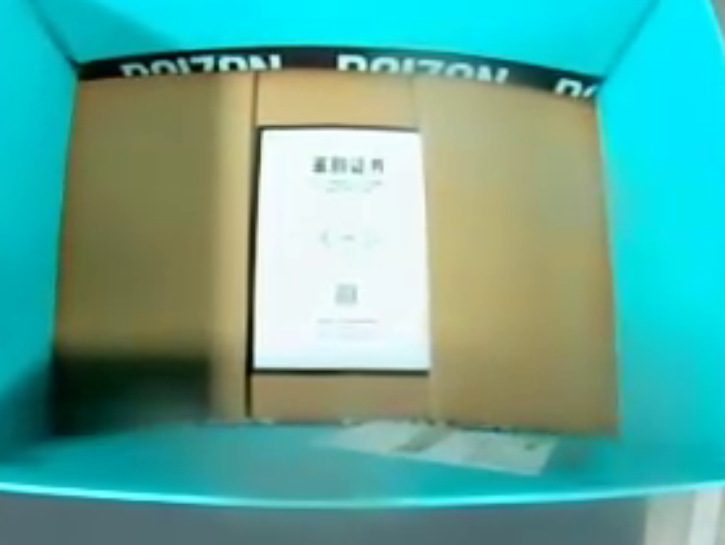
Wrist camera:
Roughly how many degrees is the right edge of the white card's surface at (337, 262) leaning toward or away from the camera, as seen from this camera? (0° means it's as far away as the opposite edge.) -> 0°
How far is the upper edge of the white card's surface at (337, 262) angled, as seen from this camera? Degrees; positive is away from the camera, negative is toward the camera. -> 12
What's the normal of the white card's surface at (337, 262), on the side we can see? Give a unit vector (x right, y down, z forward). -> (0.05, -0.19, -0.98)
